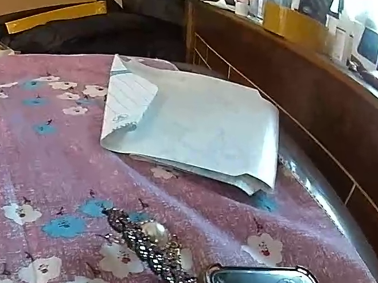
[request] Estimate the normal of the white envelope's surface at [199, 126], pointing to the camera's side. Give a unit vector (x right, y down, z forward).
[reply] [0.21, -0.86, -0.47]
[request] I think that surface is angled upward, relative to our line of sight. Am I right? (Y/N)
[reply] Y
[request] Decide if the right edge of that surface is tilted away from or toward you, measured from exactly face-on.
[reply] Away.
